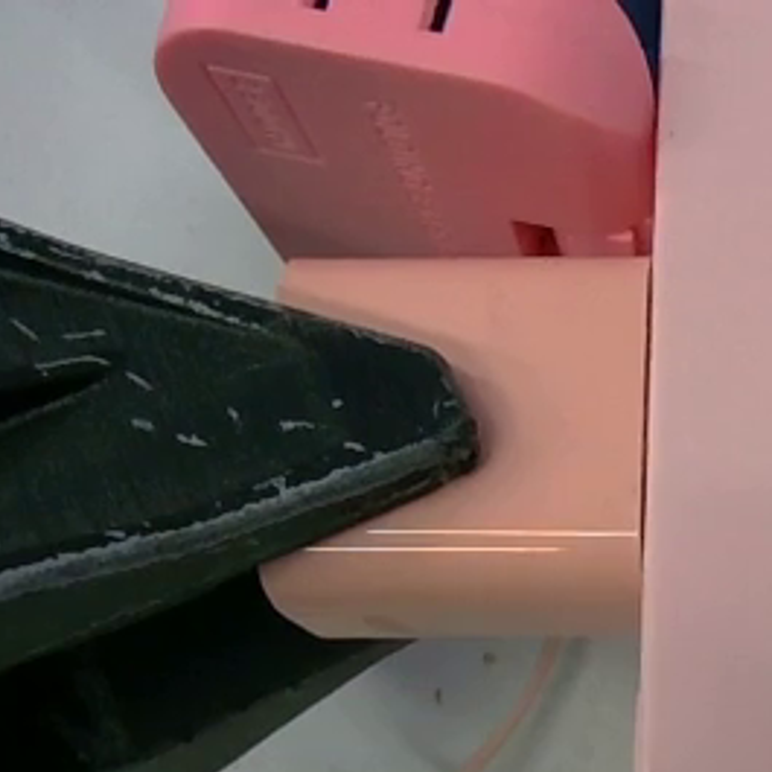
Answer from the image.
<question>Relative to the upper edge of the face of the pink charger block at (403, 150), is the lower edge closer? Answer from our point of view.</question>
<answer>no</answer>
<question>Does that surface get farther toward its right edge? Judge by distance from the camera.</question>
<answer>no</answer>
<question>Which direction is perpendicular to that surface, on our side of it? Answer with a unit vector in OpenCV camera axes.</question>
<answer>(-0.27, 0.85, -0.45)</answer>
